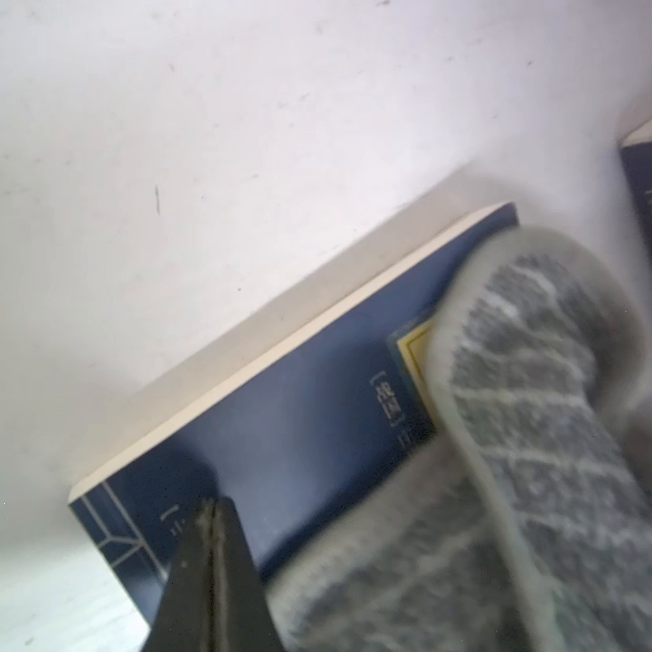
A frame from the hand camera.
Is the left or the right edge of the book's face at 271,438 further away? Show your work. Normal (right, down, forward): x=0.50, y=0.18, z=-0.85
Result: The right edge
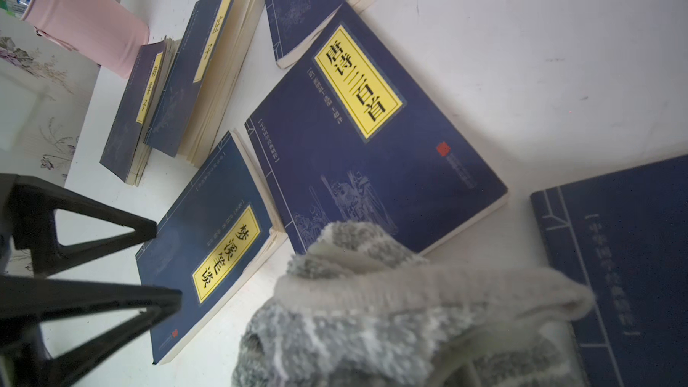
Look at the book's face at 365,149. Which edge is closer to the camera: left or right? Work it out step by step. Normal (right, down, forward): x=-0.42, y=-0.25, z=-0.87
Result: The right edge
